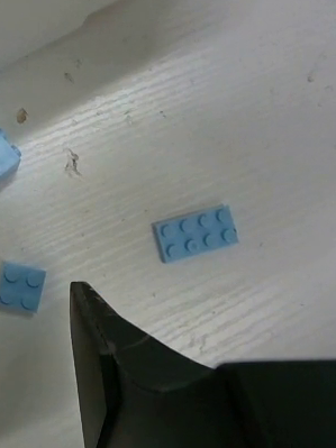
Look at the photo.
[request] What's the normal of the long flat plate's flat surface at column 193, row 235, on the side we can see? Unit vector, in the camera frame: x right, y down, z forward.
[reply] x=0.38, y=-0.02, z=-0.92
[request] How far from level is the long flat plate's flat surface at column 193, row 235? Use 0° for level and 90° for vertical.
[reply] 3°
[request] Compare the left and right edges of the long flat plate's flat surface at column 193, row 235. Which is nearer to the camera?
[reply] Left
